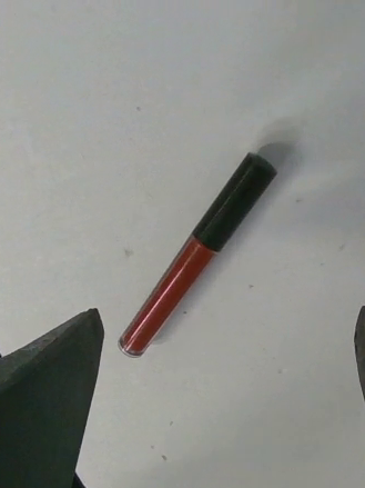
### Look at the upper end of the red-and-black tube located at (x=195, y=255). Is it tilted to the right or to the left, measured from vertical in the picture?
to the right

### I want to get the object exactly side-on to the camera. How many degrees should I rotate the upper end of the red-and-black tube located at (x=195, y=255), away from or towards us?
turn it away from us by 27 degrees

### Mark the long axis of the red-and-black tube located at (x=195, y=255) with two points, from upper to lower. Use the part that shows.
(x=266, y=160) and (x=124, y=352)

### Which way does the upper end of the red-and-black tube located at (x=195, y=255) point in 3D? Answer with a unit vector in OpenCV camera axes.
[0.52, -0.74, -0.43]

